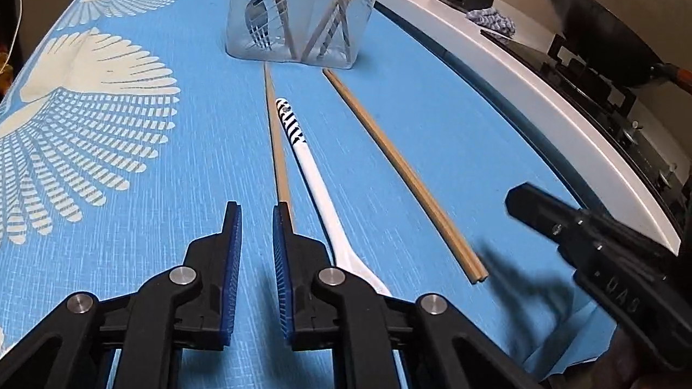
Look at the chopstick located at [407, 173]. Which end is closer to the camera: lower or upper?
Lower
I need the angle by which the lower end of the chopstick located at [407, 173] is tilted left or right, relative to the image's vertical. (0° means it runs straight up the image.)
Right by 36°
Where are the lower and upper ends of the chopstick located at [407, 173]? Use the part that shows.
[480, 282] and [324, 69]
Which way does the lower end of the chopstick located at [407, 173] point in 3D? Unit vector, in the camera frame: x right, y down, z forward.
(0.43, 0.74, -0.52)
